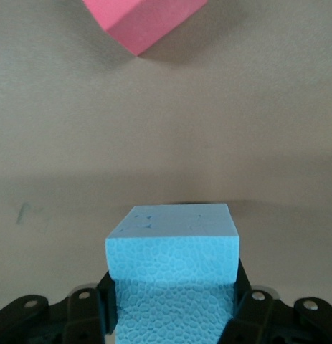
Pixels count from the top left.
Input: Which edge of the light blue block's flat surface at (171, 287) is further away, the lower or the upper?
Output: lower
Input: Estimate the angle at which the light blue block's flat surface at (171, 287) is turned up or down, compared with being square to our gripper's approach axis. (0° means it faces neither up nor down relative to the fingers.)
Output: 3° down
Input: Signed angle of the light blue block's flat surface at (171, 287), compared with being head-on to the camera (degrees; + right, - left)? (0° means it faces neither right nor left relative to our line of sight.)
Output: -4
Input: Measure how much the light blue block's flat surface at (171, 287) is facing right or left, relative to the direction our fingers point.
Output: 1° right
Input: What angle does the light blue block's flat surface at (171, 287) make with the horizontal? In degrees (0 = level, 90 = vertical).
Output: 6°
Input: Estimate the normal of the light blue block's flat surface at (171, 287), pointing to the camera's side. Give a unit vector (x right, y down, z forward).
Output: (-0.09, 0.13, -0.99)
